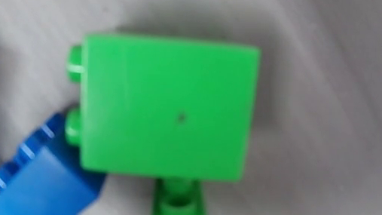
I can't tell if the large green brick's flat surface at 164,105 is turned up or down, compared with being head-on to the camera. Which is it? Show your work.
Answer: Normal (right, down, forward): x=0.08, y=0.26, z=-0.96
Result: Down.
